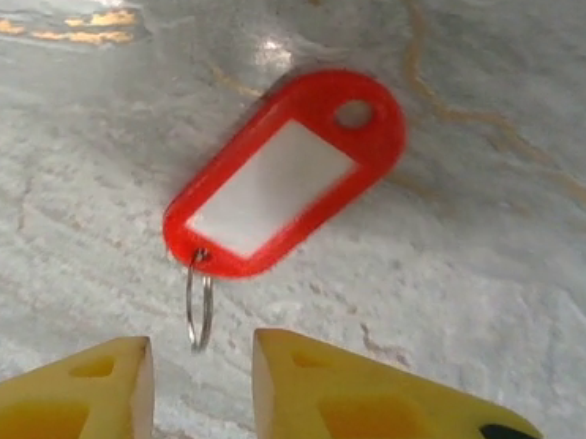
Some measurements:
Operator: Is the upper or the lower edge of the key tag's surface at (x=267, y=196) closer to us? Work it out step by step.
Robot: Normal (right, down, forward): x=-0.03, y=0.65, z=-0.76
Result: The upper edge.
